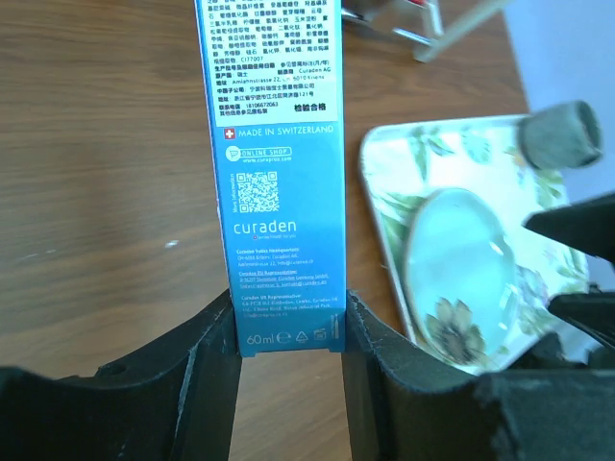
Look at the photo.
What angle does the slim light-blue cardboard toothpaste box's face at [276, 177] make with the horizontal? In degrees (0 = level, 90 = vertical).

41 deg

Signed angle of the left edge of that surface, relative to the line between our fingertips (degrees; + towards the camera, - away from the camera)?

0

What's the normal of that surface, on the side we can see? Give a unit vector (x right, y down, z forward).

(0.00, 0.26, -0.96)

